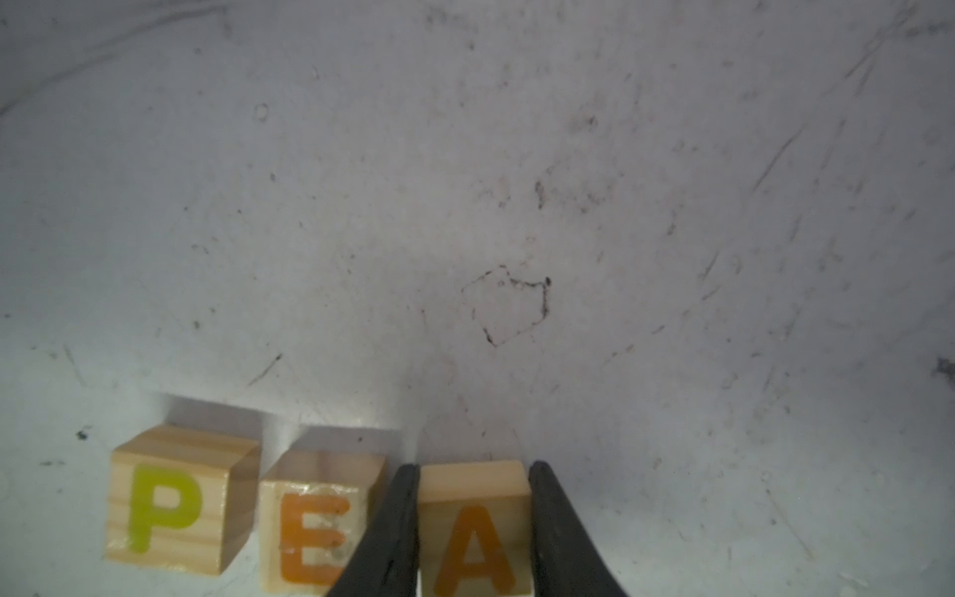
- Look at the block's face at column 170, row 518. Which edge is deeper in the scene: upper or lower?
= the lower edge
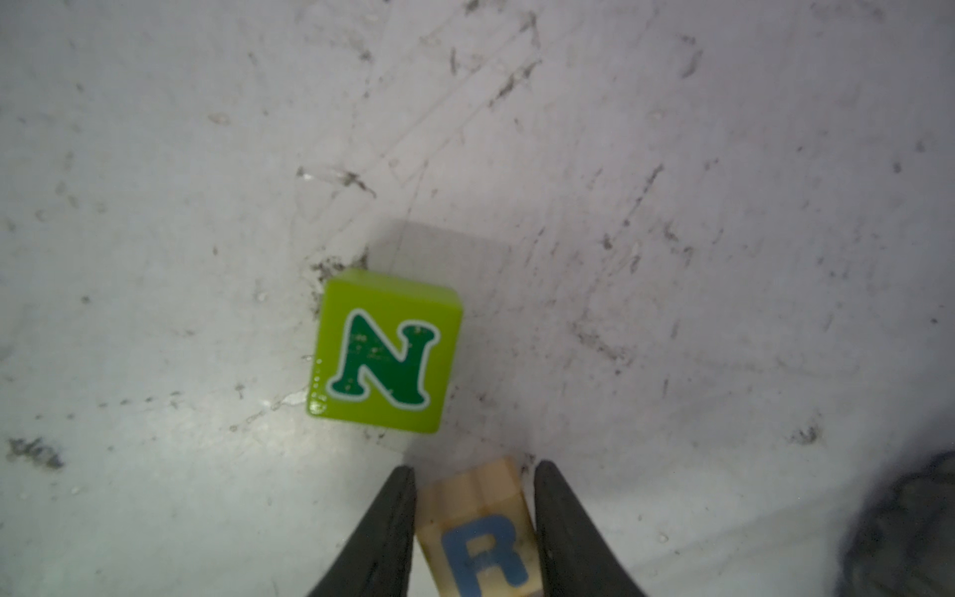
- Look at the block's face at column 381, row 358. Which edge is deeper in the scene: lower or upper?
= the lower edge
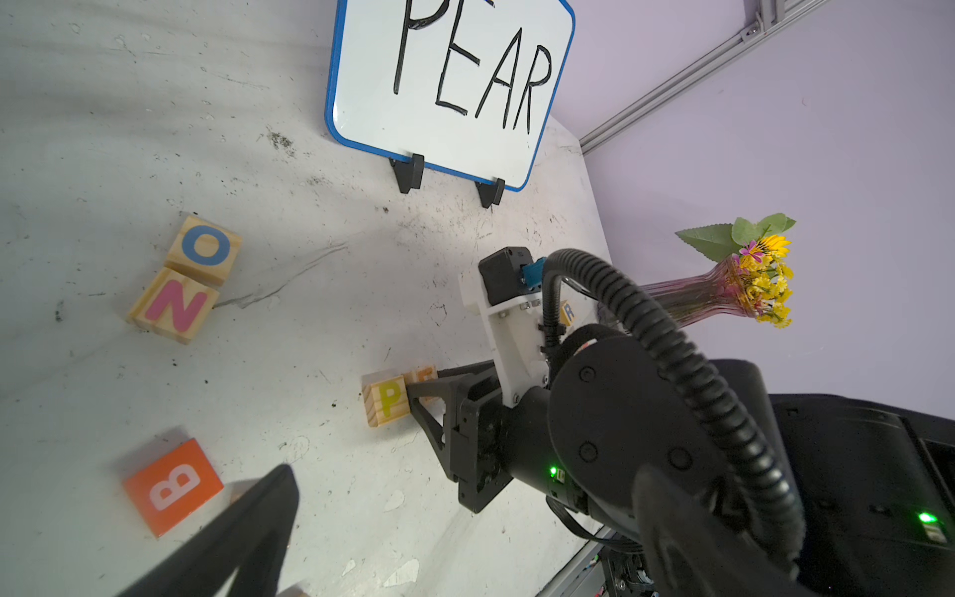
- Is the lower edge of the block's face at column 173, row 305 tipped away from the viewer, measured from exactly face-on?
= nope
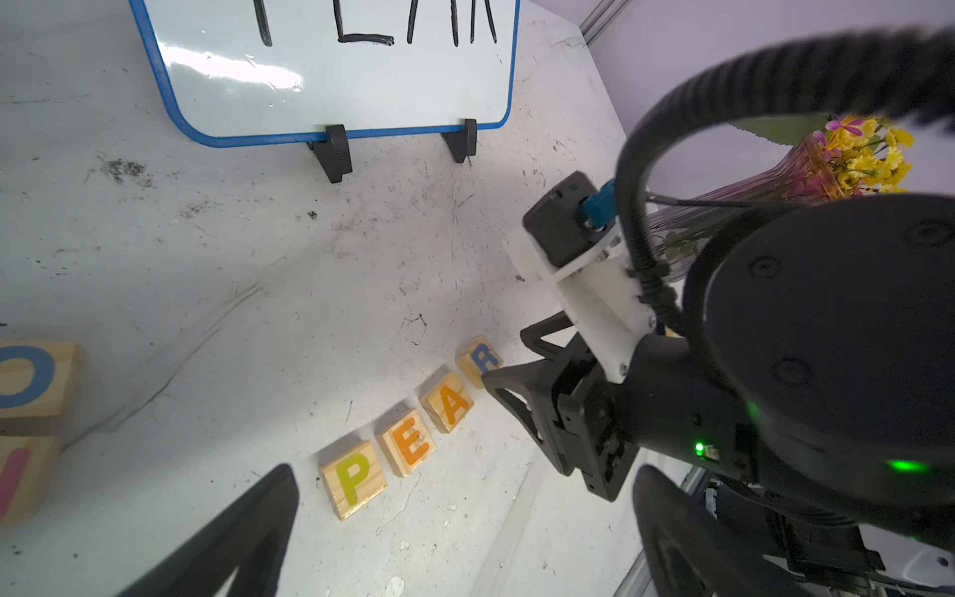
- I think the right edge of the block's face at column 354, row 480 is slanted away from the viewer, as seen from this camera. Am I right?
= yep
